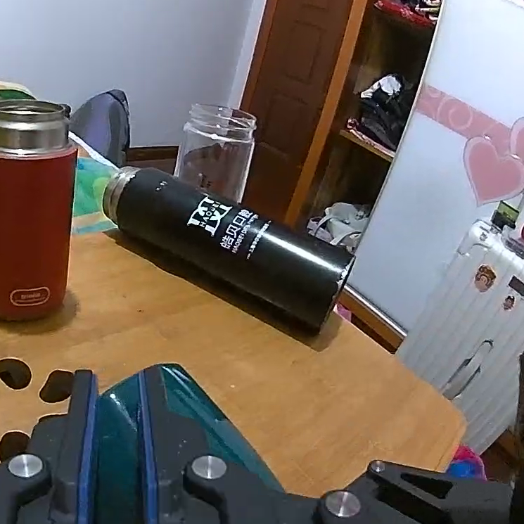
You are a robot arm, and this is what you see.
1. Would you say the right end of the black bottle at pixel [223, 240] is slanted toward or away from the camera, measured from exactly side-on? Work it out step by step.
Ends: right [337, 297]; left [106, 186]
Axis, left to right (right, down, forward): x=0.87, y=0.43, z=-0.23
Result: Toward the camera.
